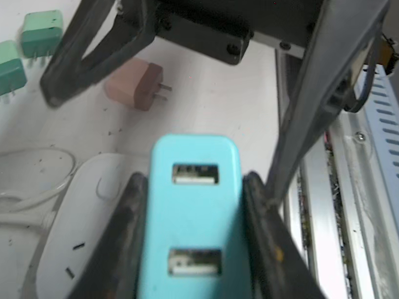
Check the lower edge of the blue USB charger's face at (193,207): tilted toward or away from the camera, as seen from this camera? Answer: toward
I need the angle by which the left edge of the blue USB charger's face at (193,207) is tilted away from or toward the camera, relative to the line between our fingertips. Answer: toward by 3 degrees
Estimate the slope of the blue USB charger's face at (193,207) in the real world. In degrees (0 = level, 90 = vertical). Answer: 8 degrees
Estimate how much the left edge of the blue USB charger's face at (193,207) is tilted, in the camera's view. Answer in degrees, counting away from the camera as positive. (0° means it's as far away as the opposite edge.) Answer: -3
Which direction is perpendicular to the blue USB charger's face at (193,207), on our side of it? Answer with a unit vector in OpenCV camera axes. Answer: [0.07, -0.35, -0.94]
